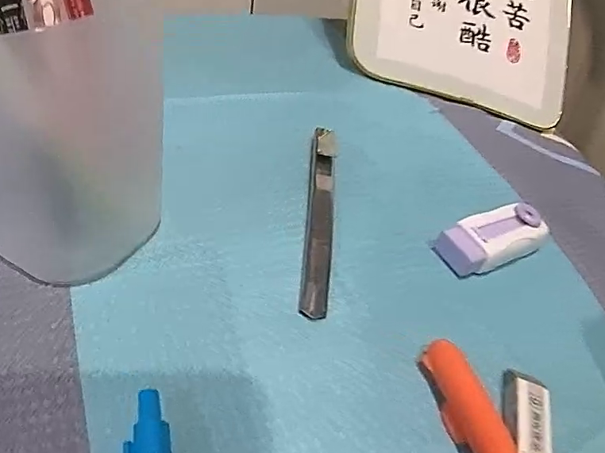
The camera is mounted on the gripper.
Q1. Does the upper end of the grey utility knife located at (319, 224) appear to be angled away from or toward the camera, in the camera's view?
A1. away from the camera

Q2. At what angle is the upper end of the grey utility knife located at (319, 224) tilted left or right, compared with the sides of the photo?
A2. 3 degrees right

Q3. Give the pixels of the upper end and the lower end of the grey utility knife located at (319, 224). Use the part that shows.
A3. (323, 128) and (312, 320)

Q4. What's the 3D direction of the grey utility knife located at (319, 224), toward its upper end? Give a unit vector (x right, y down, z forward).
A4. x=0.07, y=-0.65, z=0.76

